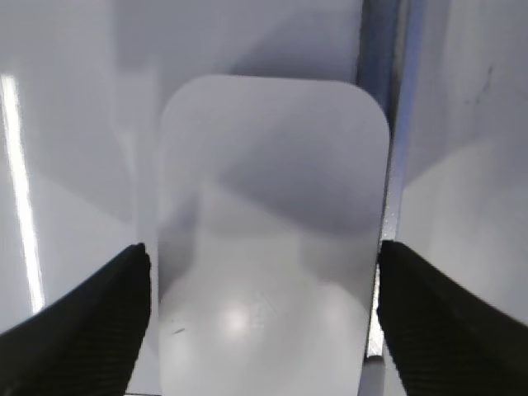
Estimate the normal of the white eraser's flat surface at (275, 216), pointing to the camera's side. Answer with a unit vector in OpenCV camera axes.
x=-0.04, y=0.23, z=-0.97
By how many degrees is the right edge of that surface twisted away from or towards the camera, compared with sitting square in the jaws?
4° towards the camera.
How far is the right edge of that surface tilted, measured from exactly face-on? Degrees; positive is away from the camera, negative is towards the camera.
-1
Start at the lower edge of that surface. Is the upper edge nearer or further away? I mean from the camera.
Nearer.
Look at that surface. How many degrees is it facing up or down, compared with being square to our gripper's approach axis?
13° up.
